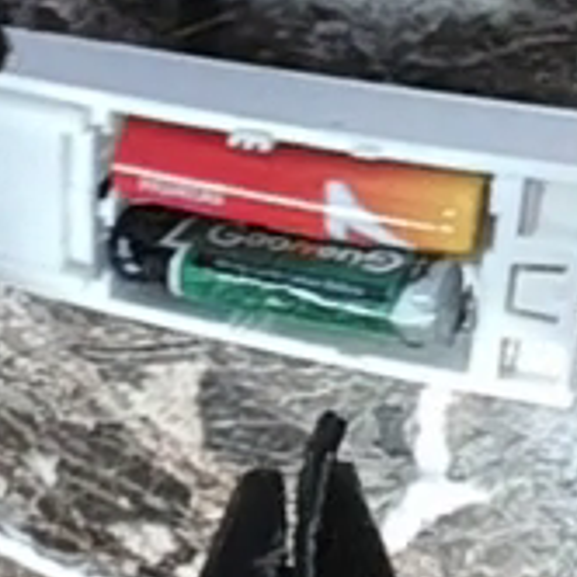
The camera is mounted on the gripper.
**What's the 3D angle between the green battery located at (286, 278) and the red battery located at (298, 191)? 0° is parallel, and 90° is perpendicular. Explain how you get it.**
Ends: left (110, 238); right (463, 312)
Axis, right to left (right, down, forward): (-0.93, -0.20, 0.30)
Other ends: right (483, 220); left (113, 158)
Other axis, left to right: (0.94, 0.18, -0.30)
Result: 1 degree

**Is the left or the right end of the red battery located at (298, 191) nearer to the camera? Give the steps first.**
Ends: left (113, 158); right (483, 220)
Axis, right to left (right, down, forward): (-0.94, -0.18, 0.30)
Result: Right

